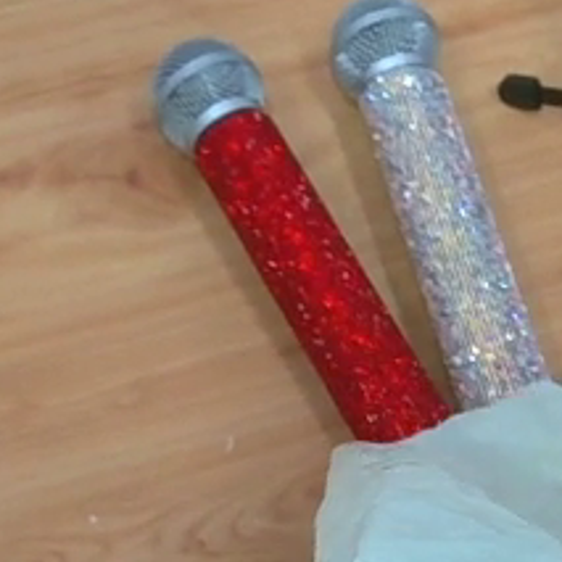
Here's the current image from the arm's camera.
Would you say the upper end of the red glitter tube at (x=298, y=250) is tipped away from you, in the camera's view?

yes

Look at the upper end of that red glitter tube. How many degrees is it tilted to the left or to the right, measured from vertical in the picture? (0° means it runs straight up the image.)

31 degrees to the left

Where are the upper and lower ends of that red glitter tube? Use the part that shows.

(x=176, y=47) and (x=410, y=439)

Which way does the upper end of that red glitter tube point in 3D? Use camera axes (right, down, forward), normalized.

x=-0.47, y=-0.79, z=0.39

